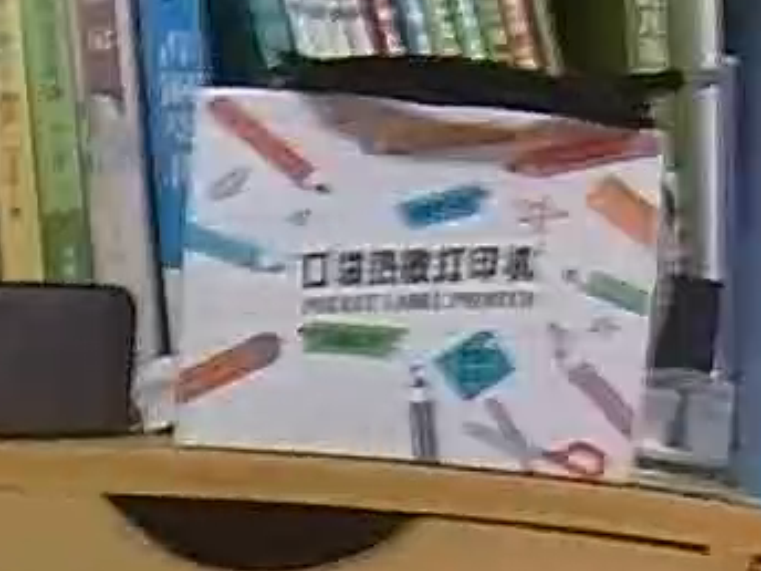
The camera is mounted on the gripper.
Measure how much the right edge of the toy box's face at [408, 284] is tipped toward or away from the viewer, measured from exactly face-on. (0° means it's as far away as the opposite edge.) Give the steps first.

Normal (right, down, forward): x=0.04, y=-0.03, z=-1.00
Result: away by 3°

